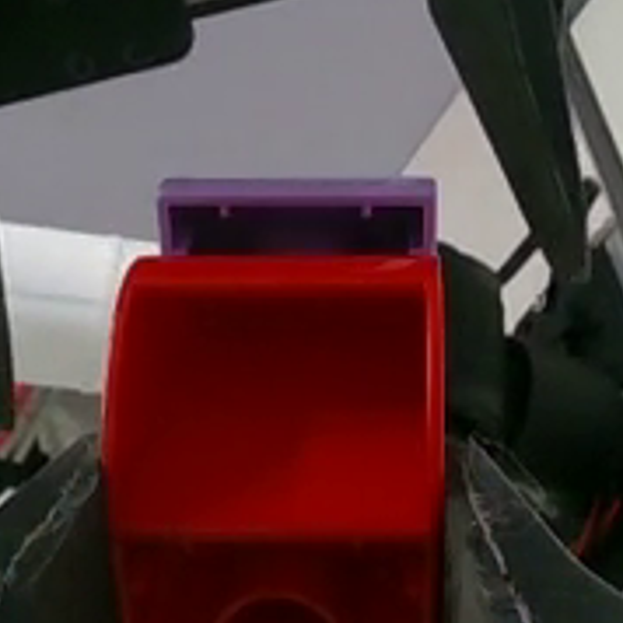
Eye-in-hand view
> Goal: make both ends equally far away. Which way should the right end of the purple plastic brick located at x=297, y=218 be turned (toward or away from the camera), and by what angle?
Turn it 5° away from the camera
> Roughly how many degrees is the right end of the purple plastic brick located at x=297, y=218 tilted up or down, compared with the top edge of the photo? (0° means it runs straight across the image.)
2° up
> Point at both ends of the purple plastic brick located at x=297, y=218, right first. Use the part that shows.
x=435, y=214 and x=159, y=223
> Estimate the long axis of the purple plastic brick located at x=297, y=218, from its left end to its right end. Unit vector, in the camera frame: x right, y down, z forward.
(1.00, -0.03, -0.07)
